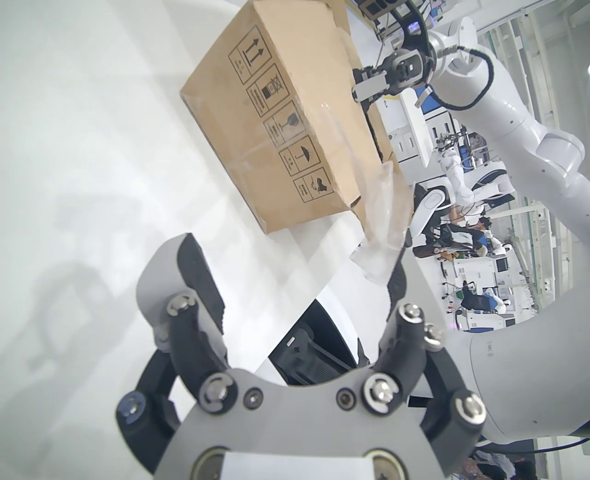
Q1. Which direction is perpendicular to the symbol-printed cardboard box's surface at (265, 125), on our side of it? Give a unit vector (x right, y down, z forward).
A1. (-0.49, 0.52, -0.70)

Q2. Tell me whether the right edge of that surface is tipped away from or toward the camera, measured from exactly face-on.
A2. Toward.

